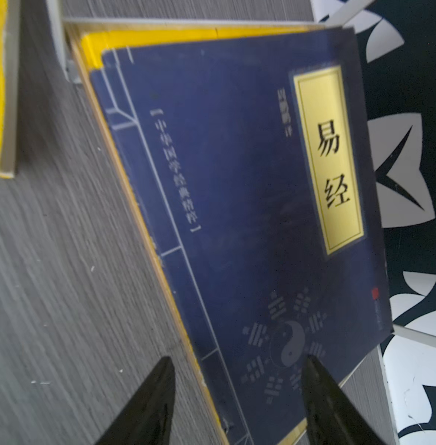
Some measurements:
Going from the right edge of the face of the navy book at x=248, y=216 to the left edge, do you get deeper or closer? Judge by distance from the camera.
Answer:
Closer.
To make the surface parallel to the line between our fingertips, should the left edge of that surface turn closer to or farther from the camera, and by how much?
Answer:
Turn it farther from the camera by 26°.
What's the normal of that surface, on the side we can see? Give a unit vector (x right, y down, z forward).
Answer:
[0.37, 0.07, -0.93]
